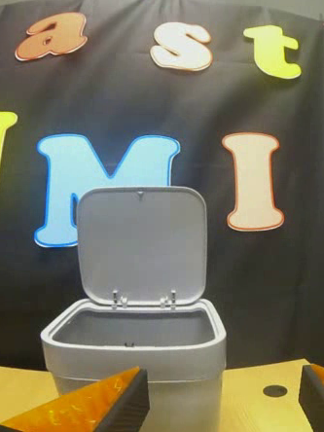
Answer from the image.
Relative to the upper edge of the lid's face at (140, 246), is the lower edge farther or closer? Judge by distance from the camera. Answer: farther
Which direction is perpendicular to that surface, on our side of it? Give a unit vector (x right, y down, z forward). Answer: [0.09, 0.08, -0.99]
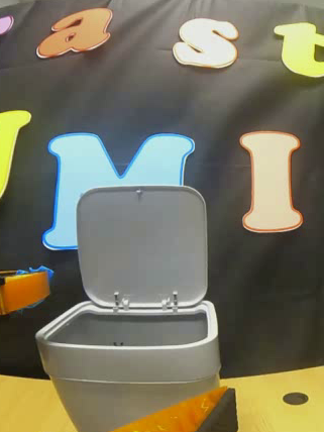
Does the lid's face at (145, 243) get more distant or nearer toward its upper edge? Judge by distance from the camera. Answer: nearer
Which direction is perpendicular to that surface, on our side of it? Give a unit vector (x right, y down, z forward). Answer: [-0.01, 0.07, -1.00]
